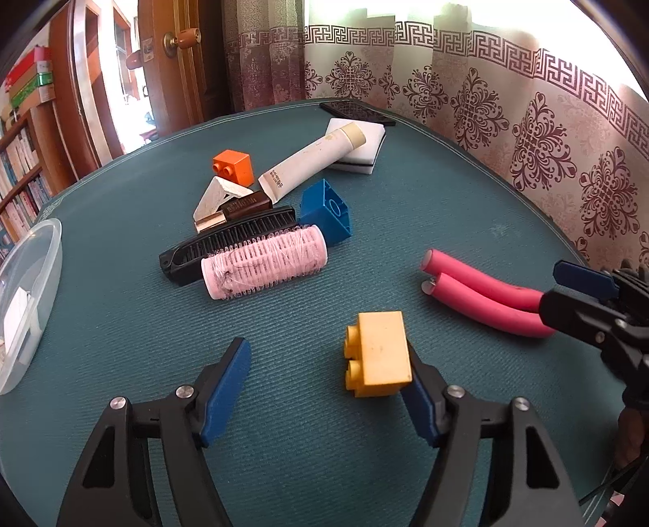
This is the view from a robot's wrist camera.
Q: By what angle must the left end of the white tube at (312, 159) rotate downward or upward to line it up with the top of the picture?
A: turn it upward by 33°
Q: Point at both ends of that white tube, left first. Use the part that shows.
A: (264, 192) and (361, 130)
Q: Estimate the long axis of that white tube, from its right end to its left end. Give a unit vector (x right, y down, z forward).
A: (-0.84, 0.53, 0.15)
